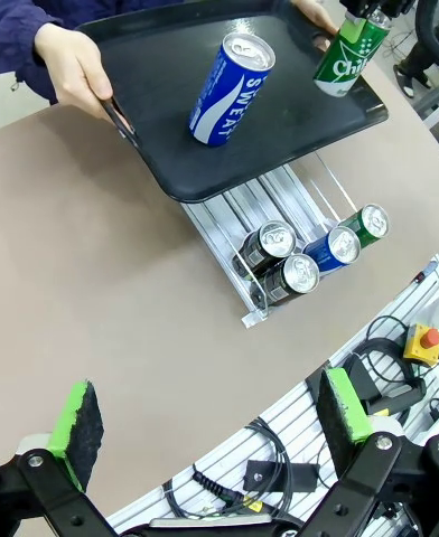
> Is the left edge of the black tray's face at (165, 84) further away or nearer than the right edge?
nearer
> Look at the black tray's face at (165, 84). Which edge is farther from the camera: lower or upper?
upper
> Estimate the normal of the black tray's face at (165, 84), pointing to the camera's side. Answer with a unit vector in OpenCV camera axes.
[0.31, -0.27, -0.91]
